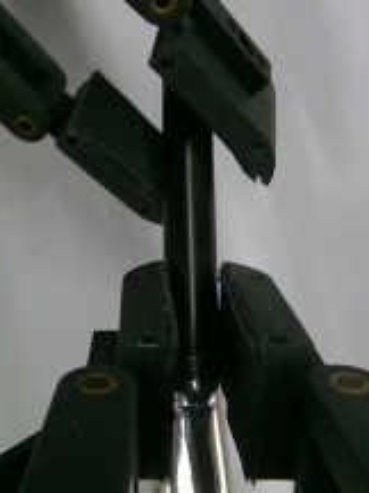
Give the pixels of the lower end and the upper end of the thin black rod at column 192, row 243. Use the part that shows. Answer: column 198, row 396 and column 184, row 86
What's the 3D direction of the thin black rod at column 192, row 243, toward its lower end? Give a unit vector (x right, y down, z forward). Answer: x=0.05, y=0.99, z=-0.15
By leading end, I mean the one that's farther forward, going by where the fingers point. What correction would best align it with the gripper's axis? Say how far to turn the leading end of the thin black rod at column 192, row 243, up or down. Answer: turn it 66 degrees down
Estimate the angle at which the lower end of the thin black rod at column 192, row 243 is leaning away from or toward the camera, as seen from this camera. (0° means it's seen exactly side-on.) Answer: 10 degrees toward
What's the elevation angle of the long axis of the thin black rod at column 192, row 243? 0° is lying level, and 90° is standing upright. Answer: 1 degree
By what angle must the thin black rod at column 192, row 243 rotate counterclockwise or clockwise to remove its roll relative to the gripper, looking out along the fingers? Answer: turn it 3 degrees clockwise
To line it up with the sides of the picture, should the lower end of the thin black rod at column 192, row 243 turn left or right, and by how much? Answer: turn it 3 degrees left
